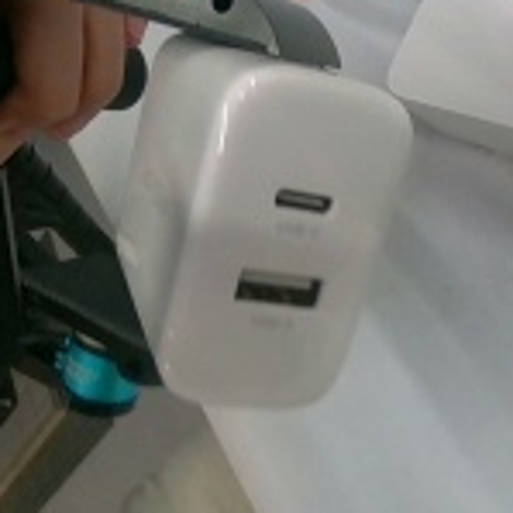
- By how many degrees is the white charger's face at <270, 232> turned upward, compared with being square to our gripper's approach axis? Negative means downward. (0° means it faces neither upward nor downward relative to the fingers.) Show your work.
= Normal (right, down, forward): x=0.16, y=0.33, z=-0.93
Fingers: x=-0.03, y=-0.30, z=0.95
Result: -2
